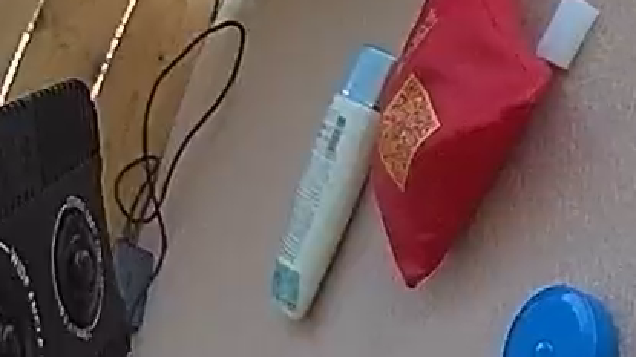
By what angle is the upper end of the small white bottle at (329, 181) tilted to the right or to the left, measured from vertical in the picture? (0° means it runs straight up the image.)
to the right by 19 deg
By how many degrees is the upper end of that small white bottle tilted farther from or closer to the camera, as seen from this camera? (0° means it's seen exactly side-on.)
closer to the camera by 3 deg
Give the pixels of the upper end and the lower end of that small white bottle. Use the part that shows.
(379, 48) and (288, 316)
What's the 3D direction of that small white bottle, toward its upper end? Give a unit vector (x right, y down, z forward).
x=0.36, y=-0.93, z=-0.05
